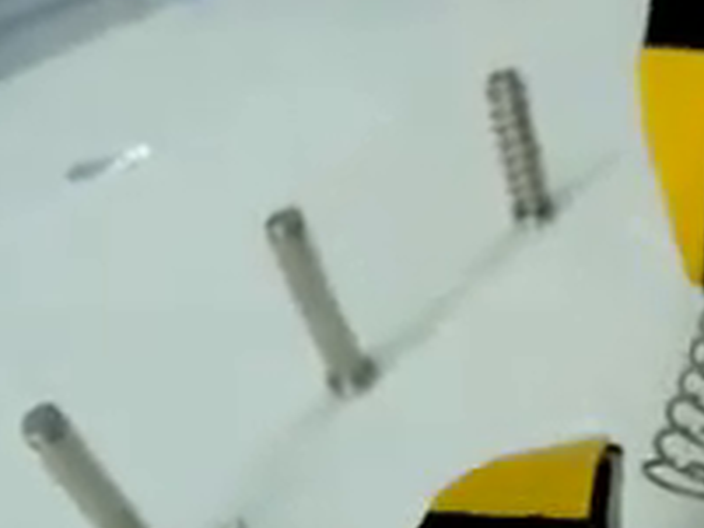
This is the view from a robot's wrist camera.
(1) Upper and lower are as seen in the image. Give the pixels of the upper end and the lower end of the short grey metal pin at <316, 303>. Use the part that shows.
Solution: <277, 211> and <360, 392>
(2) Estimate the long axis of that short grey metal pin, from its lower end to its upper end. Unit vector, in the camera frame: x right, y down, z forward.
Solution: [-0.32, -0.80, -0.50]
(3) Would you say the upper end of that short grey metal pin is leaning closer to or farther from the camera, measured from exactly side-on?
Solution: Closer to the camera.
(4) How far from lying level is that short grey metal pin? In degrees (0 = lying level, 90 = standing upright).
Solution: 89 deg.
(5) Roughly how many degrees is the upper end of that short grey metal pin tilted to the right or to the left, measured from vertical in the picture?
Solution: To the left by 25 deg.
